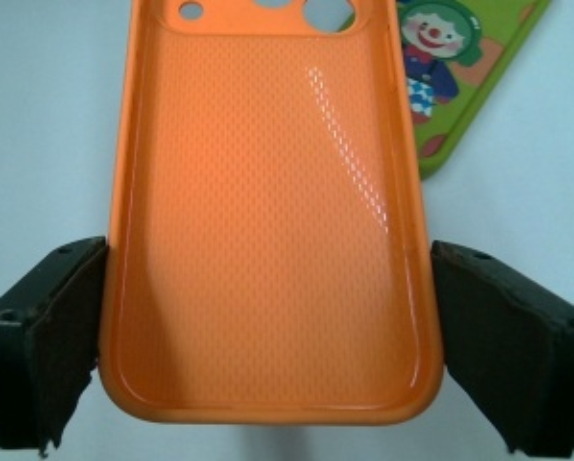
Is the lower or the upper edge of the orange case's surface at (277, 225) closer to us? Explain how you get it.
Normal (right, down, forward): (0.15, -0.33, -0.93)
Result: The lower edge.
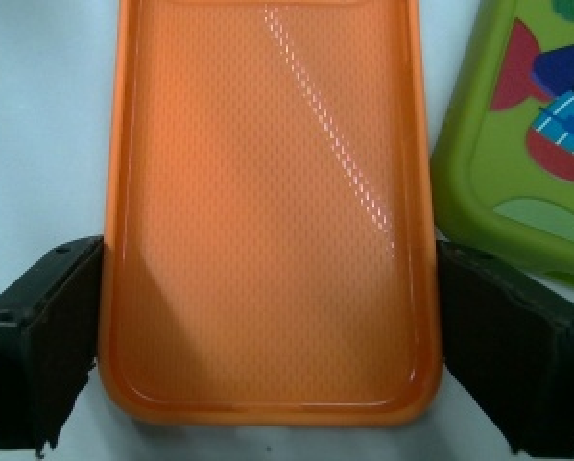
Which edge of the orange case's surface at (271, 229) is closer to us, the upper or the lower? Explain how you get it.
Normal (right, down, forward): (0.12, -0.22, -0.97)
Result: The lower edge.
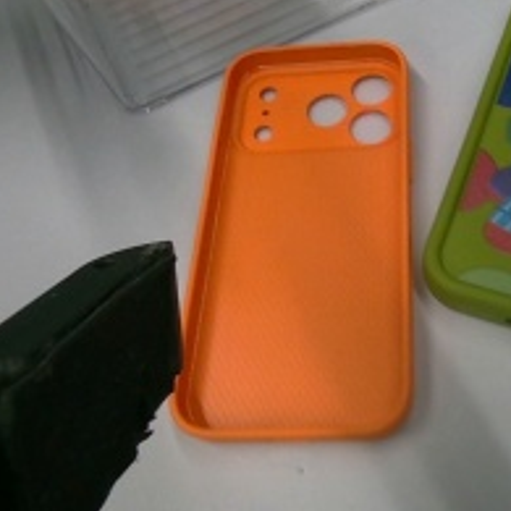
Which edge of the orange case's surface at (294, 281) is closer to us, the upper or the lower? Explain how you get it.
Normal (right, down, forward): (-0.31, -0.42, -0.85)
Result: The lower edge.
